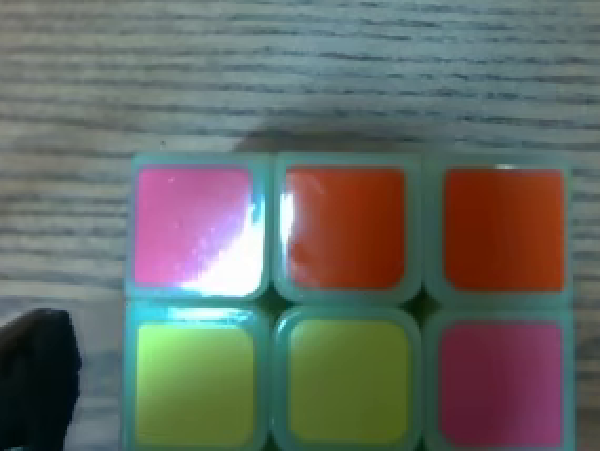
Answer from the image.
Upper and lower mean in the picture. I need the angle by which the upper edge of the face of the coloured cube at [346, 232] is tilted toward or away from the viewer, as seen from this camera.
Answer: toward by 6°
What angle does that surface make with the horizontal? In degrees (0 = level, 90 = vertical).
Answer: 1°
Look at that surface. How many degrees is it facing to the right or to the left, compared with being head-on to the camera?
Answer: left by 2°
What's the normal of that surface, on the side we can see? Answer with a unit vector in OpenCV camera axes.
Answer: (-0.10, 0.09, -0.99)
